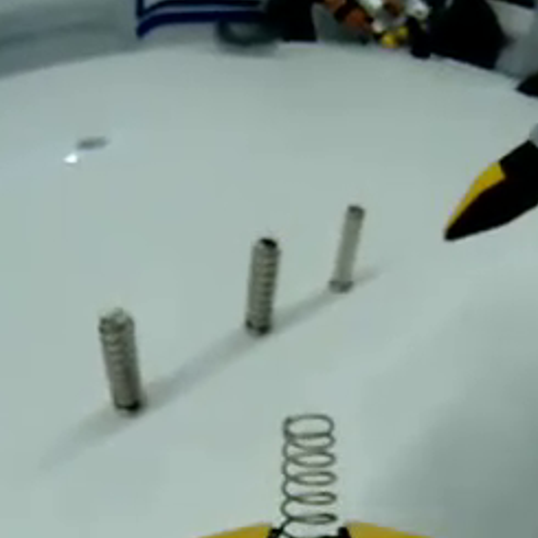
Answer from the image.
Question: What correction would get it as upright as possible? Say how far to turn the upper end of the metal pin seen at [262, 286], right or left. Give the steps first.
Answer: Ends: upper [268, 237]; lower [257, 334]
Axis, lower to upper (right, down, forward): x=0.10, y=-0.81, z=-0.57
Up: x=0.08, y=-0.81, z=-0.57
Result: Turn it 1 degree left.

